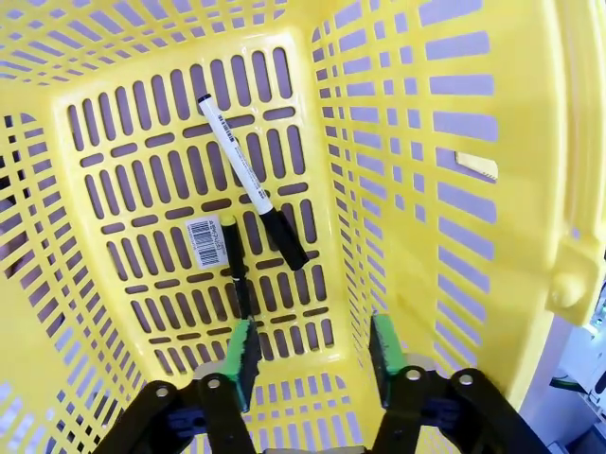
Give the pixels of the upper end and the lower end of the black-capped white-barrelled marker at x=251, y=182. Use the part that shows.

x=201, y=97 and x=301, y=267

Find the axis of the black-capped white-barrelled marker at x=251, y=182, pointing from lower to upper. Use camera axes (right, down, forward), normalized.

x=-0.46, y=-0.82, z=-0.33

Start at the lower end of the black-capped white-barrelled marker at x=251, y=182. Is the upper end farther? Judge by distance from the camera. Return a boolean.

False

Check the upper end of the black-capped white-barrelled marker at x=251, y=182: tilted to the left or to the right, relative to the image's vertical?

Left

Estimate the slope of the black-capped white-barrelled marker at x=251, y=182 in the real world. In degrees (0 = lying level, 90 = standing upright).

3°

